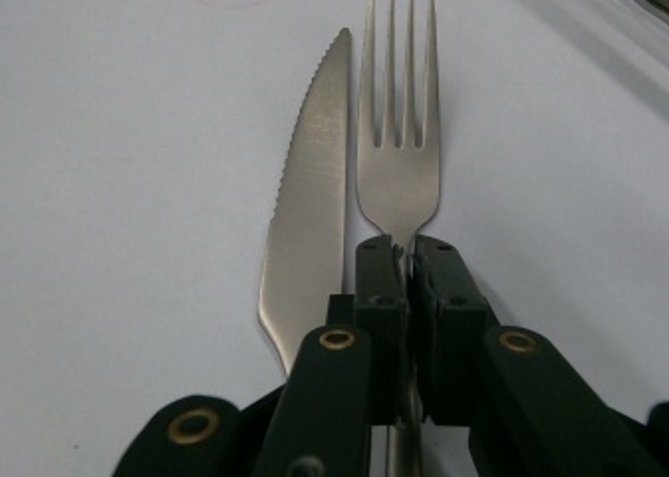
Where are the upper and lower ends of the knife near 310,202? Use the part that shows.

340,27 and 282,370

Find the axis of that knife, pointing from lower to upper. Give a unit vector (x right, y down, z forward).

x=0.13, y=-0.94, z=0.32

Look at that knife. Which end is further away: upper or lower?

The upper end

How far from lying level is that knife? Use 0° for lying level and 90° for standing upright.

0°

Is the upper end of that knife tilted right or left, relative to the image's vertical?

Right

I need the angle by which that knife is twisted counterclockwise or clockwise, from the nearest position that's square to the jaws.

Clockwise by 8°

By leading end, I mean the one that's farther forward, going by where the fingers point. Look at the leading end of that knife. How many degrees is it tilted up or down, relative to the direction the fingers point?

Up by 53°

